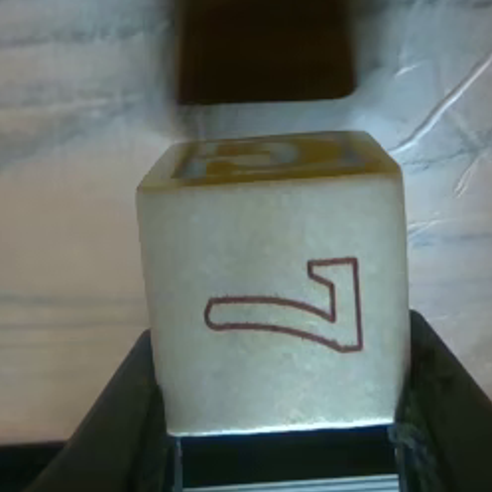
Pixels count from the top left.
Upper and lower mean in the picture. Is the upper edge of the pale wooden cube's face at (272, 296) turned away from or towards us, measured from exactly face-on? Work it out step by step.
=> Normal (right, down, forward): x=-0.05, y=0.30, z=-0.95
Result: towards
